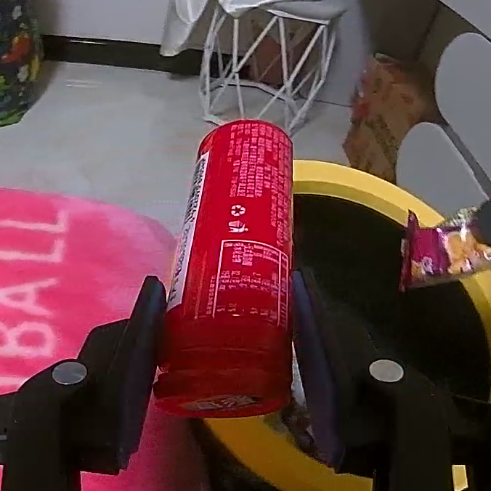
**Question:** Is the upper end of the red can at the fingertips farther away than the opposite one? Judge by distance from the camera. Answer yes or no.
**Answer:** Yes.

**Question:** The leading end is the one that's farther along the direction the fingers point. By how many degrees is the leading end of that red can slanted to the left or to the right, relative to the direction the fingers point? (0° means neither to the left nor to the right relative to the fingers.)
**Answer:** 7 degrees right.

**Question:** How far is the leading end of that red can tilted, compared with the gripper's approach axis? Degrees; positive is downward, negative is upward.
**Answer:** -33

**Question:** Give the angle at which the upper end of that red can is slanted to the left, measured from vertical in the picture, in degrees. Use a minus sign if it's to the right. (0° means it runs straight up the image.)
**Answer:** -6

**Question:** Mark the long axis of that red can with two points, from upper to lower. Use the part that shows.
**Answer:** (247, 119) and (217, 421)

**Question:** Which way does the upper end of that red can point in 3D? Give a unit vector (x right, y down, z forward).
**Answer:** x=0.07, y=-0.83, z=0.55

